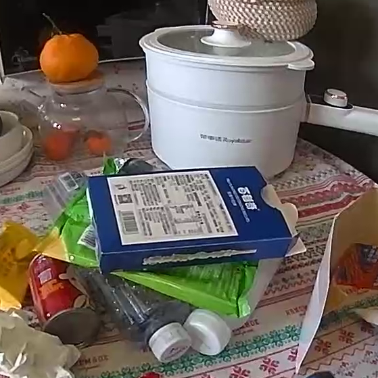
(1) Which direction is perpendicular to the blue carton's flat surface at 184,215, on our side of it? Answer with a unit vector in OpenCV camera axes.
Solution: (0.16, -0.75, -0.65)
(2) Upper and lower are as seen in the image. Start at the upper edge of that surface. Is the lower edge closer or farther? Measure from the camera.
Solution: closer
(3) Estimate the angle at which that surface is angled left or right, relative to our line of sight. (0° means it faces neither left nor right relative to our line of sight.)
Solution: right by 13°
